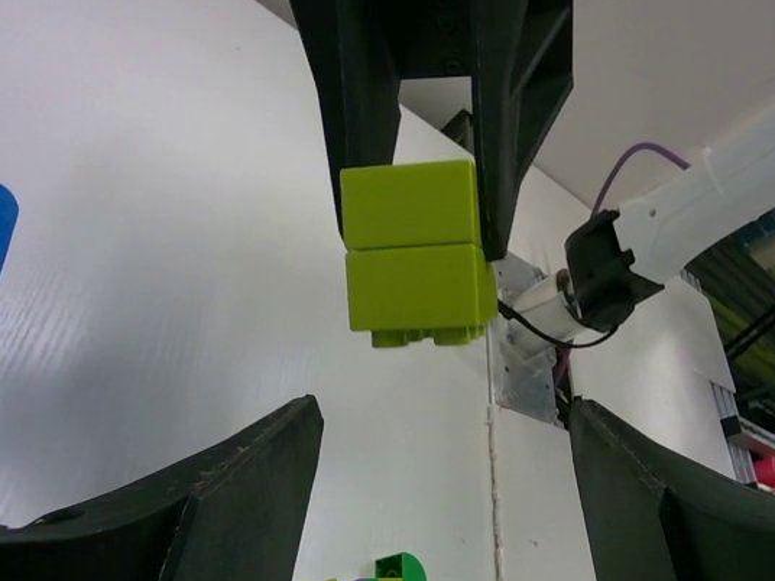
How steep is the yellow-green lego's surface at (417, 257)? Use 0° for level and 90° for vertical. 60 degrees.
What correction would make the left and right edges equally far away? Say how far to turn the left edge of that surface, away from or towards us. Turn it towards us by 13 degrees.
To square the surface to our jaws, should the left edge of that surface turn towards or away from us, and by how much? Turn it towards us by 8 degrees.
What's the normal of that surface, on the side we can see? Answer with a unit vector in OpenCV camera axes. [-0.27, -0.02, -0.96]
